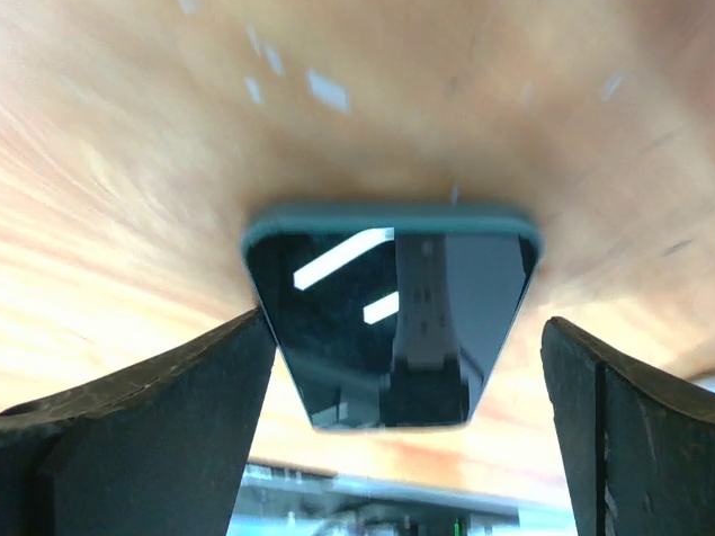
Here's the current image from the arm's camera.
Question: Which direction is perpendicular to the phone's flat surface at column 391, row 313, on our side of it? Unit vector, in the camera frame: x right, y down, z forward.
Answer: x=0.00, y=0.79, z=-0.62

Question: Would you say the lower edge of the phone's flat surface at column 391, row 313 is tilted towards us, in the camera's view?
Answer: No

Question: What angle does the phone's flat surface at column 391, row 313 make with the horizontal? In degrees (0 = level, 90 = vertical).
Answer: 2 deg

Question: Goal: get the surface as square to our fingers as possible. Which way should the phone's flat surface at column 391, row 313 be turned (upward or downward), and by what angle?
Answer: Turn it 2 deg up

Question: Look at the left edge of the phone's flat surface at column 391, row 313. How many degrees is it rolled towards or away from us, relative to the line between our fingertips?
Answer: 5 deg towards

